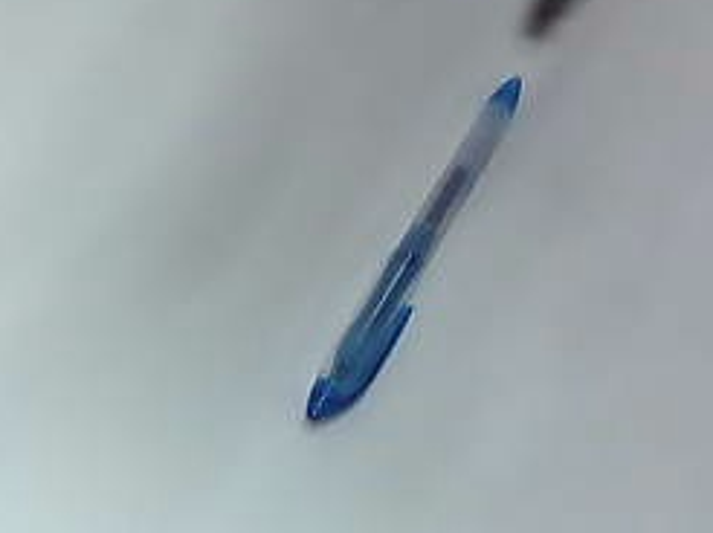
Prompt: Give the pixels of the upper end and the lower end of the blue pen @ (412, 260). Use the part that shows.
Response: (514, 76) and (320, 426)

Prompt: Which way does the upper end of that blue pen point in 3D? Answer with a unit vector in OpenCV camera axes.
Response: x=0.35, y=-0.64, z=0.68

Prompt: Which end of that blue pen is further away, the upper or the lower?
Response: Upper.

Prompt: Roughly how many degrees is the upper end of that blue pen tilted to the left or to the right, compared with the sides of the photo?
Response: 29° right.

